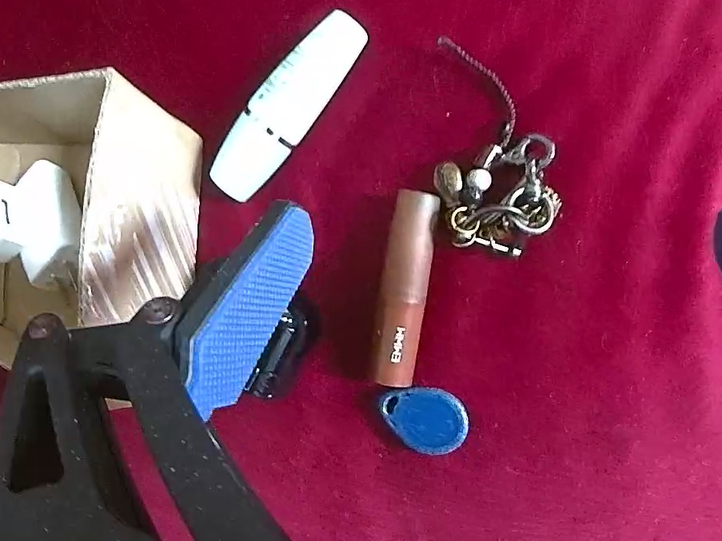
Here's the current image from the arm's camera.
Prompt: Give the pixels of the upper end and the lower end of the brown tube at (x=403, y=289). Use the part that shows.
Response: (x=417, y=191) and (x=391, y=386)

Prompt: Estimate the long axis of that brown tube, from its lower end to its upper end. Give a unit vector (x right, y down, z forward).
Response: [0.17, -0.98, -0.01]

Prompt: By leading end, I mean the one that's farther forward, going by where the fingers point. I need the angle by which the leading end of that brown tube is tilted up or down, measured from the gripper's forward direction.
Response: Up by 48°.

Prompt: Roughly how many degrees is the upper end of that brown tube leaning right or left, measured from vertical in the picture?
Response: Right by 8°.

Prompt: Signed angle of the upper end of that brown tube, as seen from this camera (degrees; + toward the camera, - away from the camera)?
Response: 2

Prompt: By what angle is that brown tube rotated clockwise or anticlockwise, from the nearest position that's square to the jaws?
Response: Clockwise by 8°.

